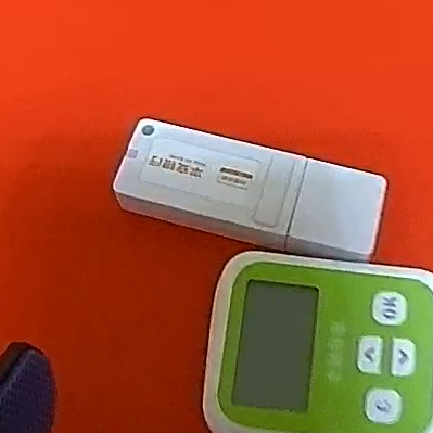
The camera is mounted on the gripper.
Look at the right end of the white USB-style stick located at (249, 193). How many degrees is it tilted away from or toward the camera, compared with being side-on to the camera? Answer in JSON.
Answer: {"direction": "toward", "degrees": 7}
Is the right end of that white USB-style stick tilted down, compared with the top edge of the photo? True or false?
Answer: true
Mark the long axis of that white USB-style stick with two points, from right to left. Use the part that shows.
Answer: (379, 227) and (119, 159)
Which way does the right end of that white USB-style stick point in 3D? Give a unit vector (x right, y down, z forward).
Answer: x=0.95, y=0.26, z=-0.15
